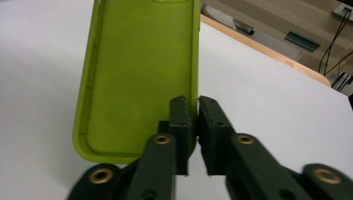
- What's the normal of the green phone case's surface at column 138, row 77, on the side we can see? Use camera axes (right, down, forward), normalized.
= [-0.06, -0.15, -0.99]
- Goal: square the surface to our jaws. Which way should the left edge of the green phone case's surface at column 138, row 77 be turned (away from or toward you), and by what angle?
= Turn it 4° toward me.
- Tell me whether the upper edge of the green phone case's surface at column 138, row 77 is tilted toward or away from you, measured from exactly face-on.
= Away from me.
